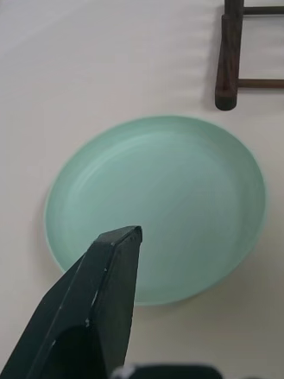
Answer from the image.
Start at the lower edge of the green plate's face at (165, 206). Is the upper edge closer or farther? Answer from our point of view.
farther
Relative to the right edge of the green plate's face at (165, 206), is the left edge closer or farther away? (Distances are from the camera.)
farther away
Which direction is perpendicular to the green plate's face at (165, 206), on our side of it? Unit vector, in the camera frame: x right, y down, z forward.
x=-0.21, y=-0.56, z=-0.80
